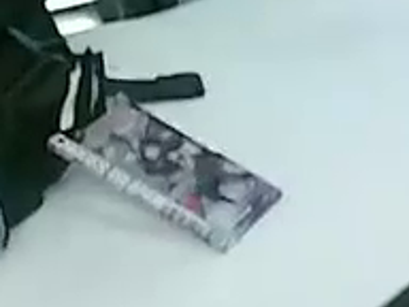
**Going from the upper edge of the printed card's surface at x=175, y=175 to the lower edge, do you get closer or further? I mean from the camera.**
closer

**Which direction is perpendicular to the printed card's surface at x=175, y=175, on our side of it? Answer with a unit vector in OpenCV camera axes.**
(0.19, -0.65, -0.74)

